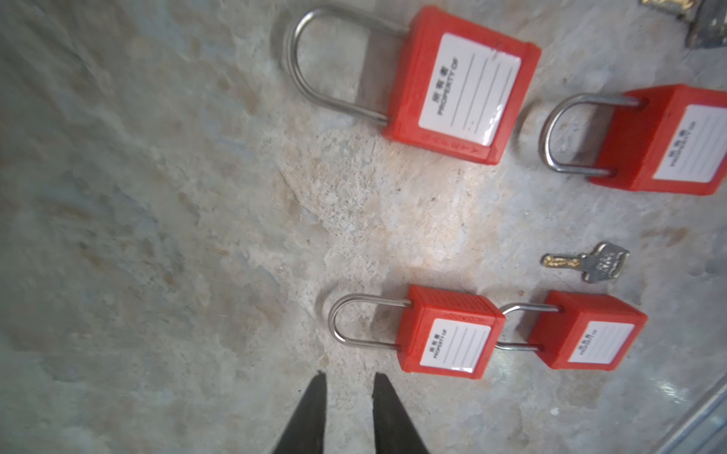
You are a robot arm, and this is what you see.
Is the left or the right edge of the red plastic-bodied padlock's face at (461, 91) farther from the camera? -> right
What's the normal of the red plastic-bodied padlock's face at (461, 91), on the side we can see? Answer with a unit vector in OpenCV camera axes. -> [0.15, 0.33, -0.93]
